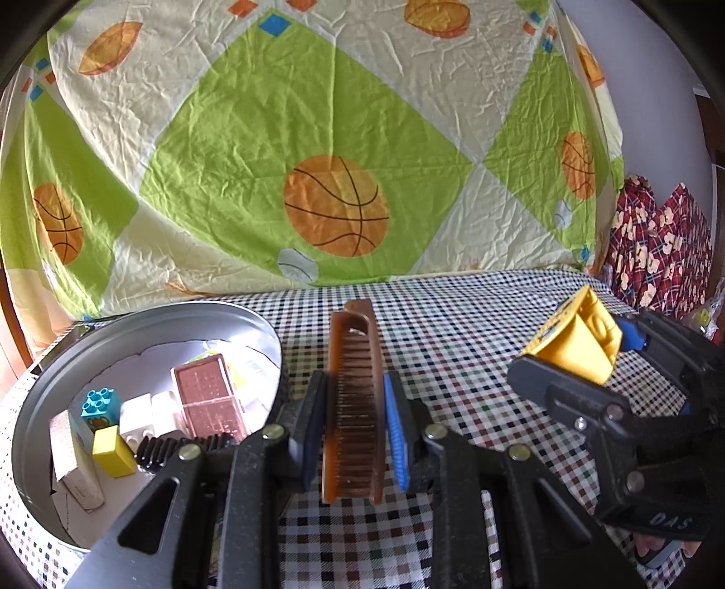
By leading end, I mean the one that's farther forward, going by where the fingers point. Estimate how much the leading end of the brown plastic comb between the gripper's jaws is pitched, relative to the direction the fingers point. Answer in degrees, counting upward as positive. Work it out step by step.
Ends: upper <354, 299>; lower <357, 504>
Axis, lower to upper (right, down, forward): x=-0.03, y=-0.81, z=0.58
Fingers: x=-0.04, y=-0.21, z=0.98
Result: 42
